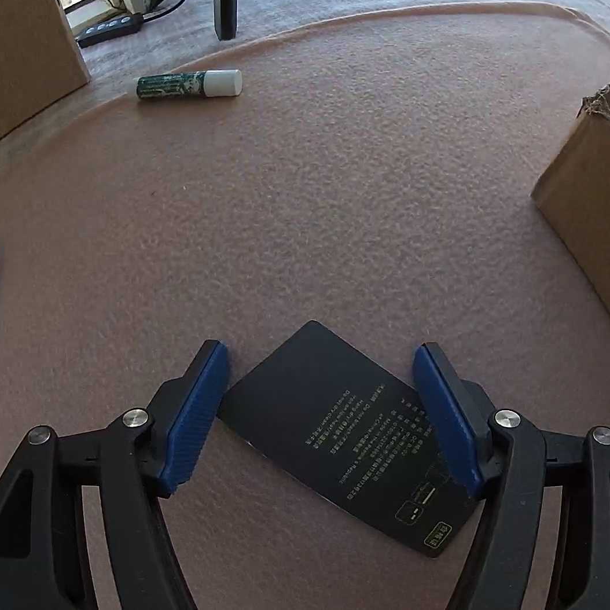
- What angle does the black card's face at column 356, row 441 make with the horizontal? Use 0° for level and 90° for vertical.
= 0°
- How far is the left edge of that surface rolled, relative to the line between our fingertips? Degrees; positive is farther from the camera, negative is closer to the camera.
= 1
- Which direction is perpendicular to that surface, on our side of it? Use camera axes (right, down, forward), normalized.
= x=-0.05, y=-0.31, z=-0.95
